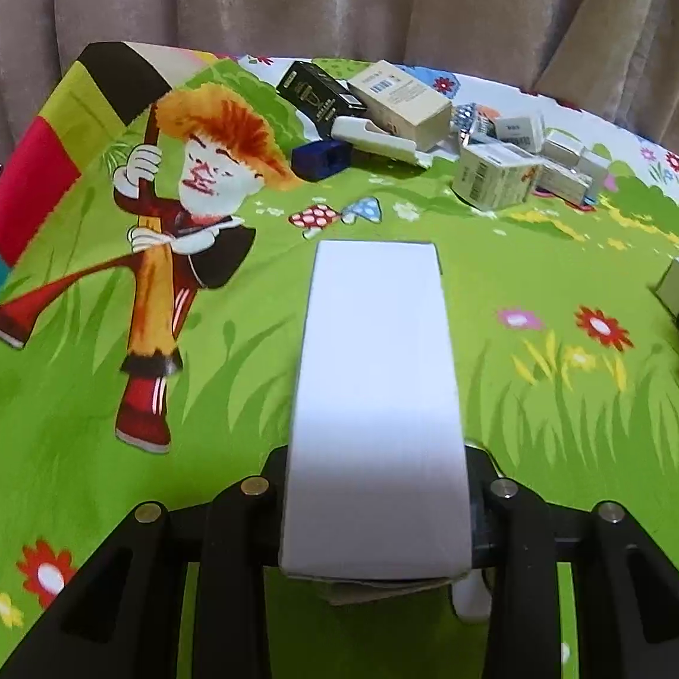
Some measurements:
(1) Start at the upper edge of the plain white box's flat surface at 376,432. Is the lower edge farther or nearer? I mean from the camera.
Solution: Nearer
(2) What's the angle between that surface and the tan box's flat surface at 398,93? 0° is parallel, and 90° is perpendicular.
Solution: 24°
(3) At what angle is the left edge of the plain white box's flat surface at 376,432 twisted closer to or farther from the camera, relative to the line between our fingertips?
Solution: 1° closer to the camera
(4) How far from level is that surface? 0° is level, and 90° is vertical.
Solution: 10°
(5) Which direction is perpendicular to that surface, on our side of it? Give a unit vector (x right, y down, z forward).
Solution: (-0.06, -0.52, -0.85)
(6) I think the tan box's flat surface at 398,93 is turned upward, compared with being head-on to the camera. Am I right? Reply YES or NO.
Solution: YES
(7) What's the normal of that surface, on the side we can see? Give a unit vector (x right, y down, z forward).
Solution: (-0.19, -0.14, -0.97)
